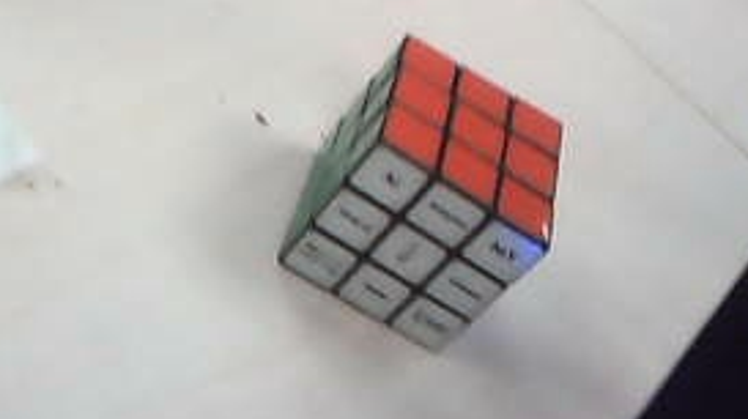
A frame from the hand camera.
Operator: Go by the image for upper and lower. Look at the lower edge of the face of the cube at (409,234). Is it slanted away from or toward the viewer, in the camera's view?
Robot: away
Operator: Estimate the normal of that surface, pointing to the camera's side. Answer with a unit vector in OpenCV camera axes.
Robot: x=-0.18, y=0.64, z=-0.74
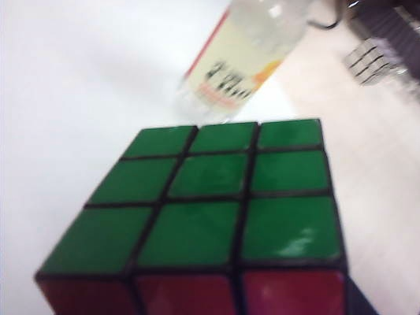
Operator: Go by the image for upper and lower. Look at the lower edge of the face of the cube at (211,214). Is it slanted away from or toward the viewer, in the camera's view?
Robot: toward
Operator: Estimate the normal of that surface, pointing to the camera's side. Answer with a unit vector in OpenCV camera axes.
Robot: x=-0.20, y=-0.85, z=-0.50
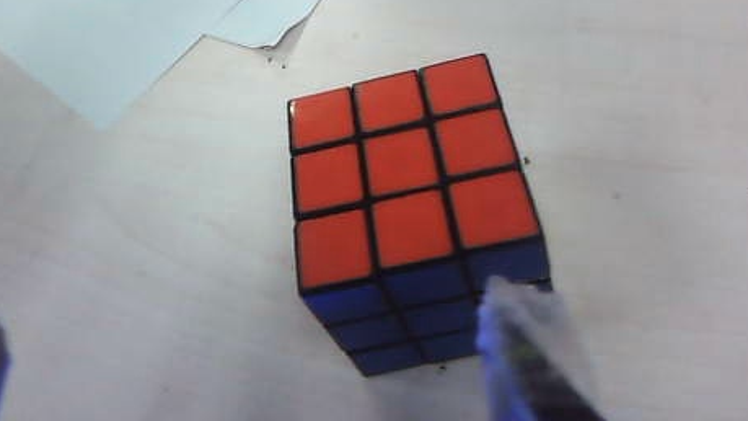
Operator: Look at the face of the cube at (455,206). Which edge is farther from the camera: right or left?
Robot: left
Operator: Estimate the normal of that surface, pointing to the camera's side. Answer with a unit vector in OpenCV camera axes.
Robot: x=-0.22, y=-0.47, z=-0.86
